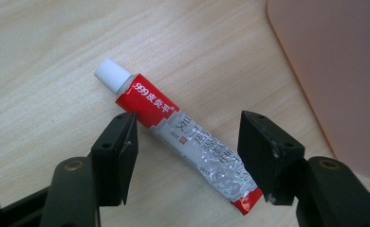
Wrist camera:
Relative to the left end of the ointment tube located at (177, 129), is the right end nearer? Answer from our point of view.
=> no
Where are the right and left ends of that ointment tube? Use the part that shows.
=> (259, 199) and (100, 64)
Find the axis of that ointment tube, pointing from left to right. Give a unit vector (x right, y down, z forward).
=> (0.72, 0.64, 0.27)
